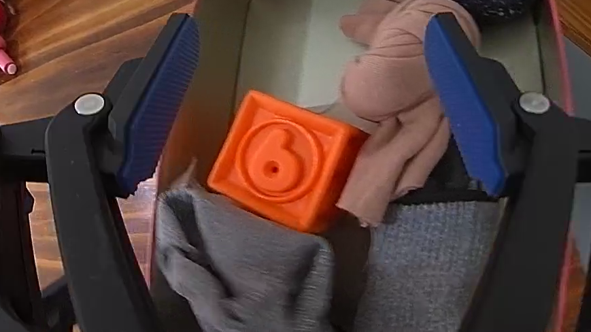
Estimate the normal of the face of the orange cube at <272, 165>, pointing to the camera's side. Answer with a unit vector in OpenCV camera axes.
[-0.41, -0.04, -0.91]
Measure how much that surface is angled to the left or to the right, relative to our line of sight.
to the left by 27 degrees
